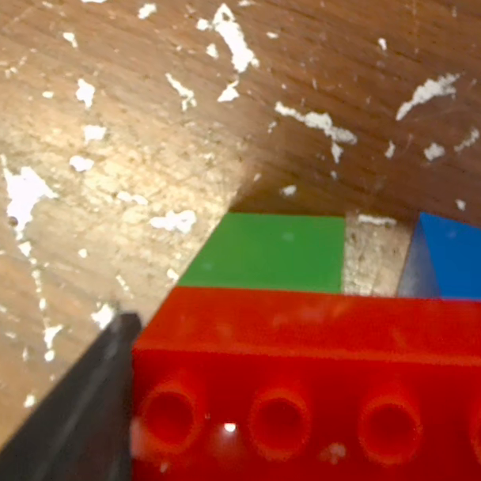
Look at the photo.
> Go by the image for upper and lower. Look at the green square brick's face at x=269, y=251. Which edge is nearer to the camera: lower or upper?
Lower.
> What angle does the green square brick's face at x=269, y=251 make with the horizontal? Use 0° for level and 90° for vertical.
85°.
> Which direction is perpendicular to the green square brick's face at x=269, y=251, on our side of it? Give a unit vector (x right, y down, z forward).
x=0.05, y=-0.92, z=-0.38
